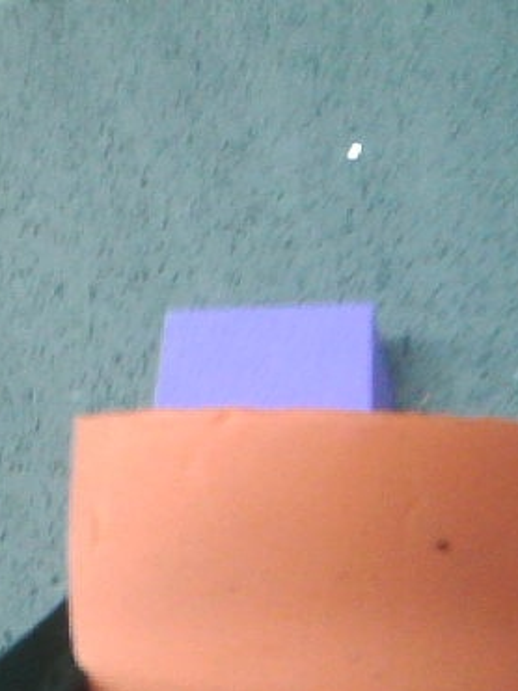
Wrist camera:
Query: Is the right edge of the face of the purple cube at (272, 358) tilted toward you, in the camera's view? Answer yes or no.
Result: yes
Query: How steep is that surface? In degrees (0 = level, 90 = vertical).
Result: 1°
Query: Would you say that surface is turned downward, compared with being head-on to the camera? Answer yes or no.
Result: no
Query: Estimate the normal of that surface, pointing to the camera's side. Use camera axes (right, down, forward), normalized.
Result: [-0.24, -0.51, -0.83]
